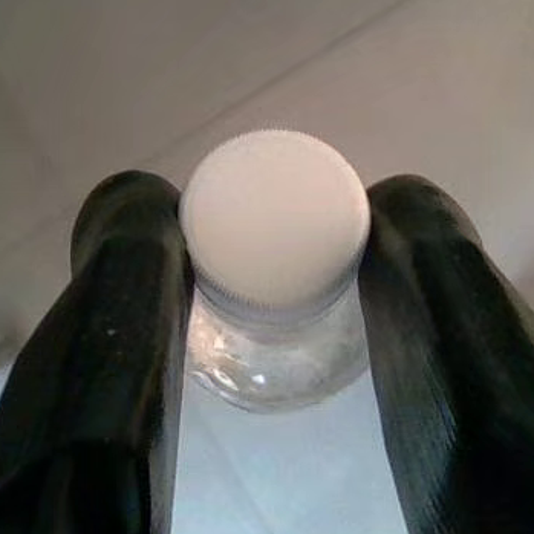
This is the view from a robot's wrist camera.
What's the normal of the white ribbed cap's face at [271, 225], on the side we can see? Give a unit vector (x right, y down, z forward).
x=0.00, y=-0.31, z=-0.95
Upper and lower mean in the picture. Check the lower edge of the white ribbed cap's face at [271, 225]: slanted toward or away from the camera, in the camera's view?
Toward the camera
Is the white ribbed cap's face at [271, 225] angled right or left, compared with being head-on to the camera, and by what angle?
0 degrees
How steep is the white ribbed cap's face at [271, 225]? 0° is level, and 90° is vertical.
32 degrees
